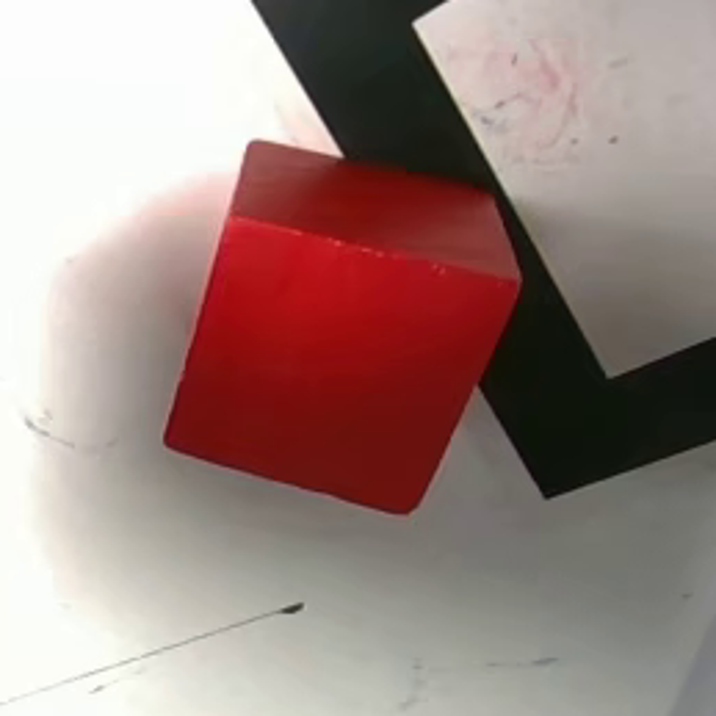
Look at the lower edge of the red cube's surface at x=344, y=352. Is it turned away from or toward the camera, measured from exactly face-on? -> Away from the camera.
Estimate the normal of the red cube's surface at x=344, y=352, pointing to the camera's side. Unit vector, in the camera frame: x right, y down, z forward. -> [0.00, 0.43, -0.90]
